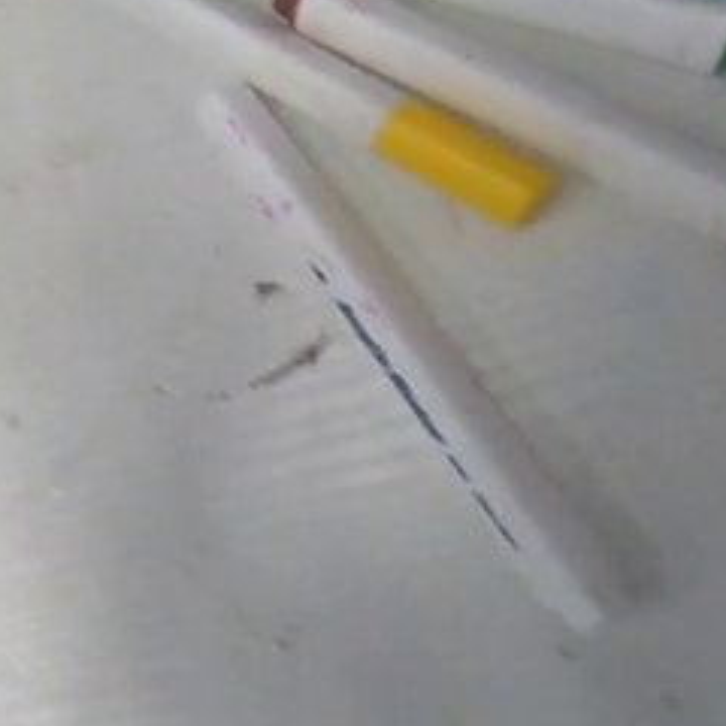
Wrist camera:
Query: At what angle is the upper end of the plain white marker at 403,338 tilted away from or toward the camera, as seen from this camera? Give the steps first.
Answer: Ends: upper 219,86; lower 609,621
Axis, lower to upper (right, down, forward): x=-0.54, y=-0.84, z=0.03
Result: away by 2 degrees
